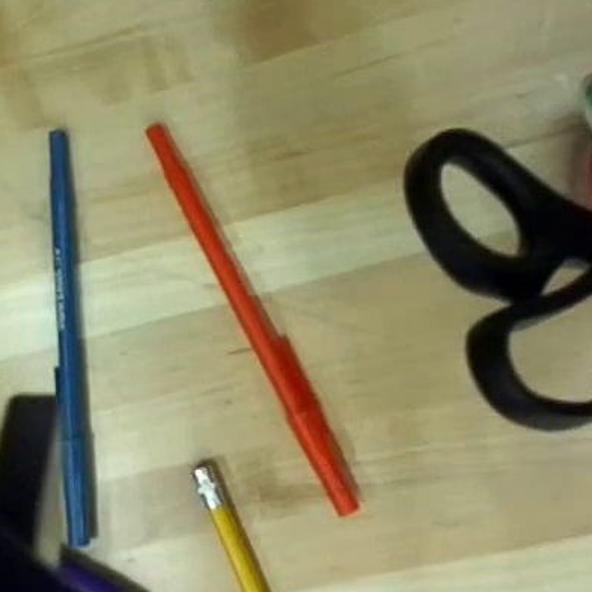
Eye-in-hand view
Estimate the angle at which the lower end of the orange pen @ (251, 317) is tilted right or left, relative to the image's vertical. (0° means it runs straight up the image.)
28 degrees right

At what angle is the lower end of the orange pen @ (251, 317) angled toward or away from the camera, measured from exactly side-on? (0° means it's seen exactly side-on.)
2 degrees toward the camera

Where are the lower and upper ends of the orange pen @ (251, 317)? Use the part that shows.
(356, 511) and (149, 126)

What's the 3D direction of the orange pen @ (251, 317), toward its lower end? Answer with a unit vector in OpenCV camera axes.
[0.47, 0.88, -0.04]

